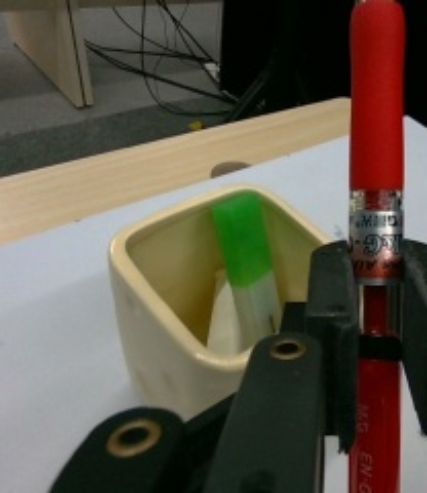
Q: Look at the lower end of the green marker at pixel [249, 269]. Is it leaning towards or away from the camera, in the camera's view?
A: away from the camera
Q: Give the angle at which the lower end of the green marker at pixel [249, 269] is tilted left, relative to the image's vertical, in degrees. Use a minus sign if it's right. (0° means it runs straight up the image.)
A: -11
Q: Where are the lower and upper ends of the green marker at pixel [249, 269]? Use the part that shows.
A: [264, 345] and [234, 194]
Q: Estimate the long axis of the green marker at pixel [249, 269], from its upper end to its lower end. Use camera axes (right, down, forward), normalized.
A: [0.20, 0.95, 0.24]
